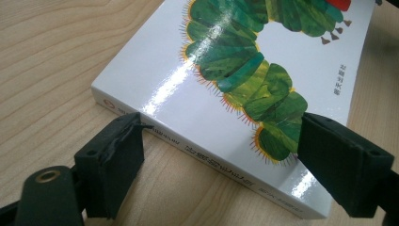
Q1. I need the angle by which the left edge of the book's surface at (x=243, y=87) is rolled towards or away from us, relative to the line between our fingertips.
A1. Towards by 13 degrees.

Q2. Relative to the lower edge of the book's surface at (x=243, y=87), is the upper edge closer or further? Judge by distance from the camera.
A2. Further.

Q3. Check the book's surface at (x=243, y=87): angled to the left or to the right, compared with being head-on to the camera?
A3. Right.

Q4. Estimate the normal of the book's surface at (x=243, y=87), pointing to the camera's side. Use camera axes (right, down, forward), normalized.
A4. [0.22, -0.35, -0.91]

